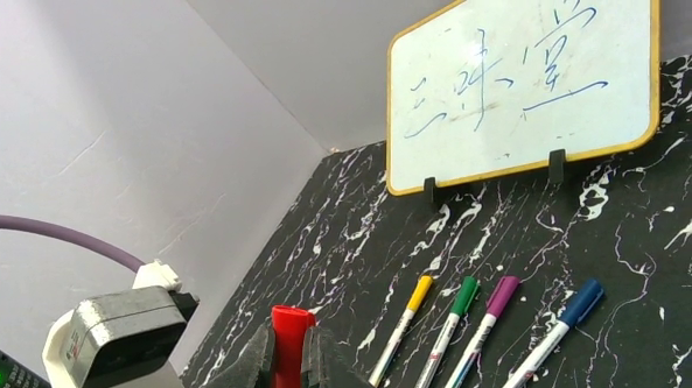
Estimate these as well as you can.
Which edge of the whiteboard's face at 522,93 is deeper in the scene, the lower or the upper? Upper.
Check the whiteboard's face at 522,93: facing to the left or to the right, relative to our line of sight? Left.
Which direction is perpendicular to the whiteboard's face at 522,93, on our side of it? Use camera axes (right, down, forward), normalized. x=-0.74, y=-0.17, z=-0.64
